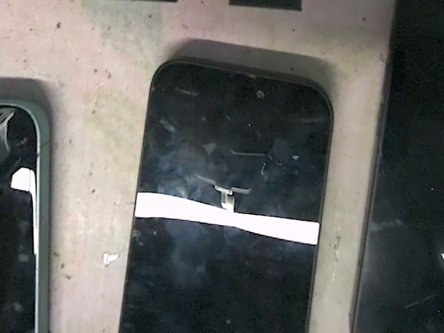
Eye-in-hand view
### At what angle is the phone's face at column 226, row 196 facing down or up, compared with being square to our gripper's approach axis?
Up by 29°

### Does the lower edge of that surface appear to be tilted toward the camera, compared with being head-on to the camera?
Nope

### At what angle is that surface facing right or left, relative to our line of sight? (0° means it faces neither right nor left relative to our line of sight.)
Left by 9°

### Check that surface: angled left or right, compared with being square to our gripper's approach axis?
Left

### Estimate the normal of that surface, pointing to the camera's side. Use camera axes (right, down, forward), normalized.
x=-0.15, y=0.37, z=-0.92

